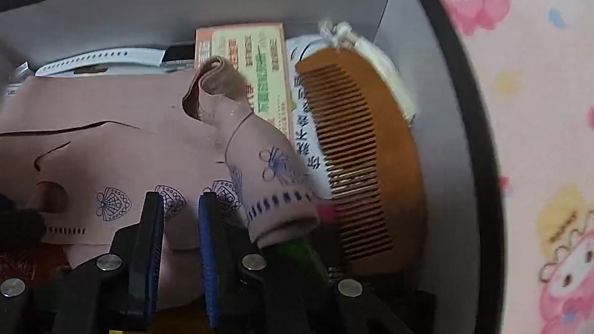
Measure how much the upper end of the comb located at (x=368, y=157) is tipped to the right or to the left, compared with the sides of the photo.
to the left by 16°
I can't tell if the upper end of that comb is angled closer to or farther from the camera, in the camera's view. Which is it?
farther from the camera
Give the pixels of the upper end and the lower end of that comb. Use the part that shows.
(x=328, y=46) and (x=392, y=272)
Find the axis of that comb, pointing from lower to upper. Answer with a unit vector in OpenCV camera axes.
[-0.24, -0.95, 0.22]
